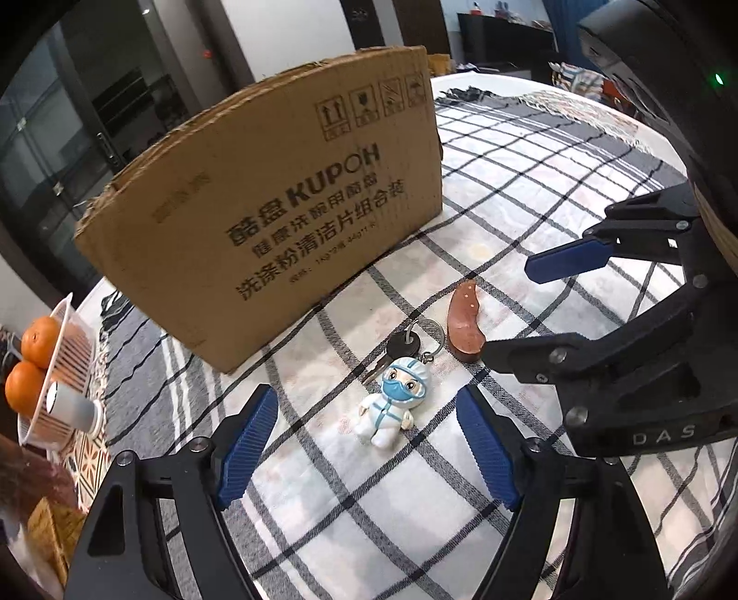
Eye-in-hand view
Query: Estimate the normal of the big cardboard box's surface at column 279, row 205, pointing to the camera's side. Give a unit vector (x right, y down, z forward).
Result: (0.61, 0.56, -0.57)
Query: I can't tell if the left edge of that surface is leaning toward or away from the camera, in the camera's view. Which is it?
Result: Toward.
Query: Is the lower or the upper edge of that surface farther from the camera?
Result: Lower.
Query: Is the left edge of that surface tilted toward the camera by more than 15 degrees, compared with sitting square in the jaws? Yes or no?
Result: Yes.
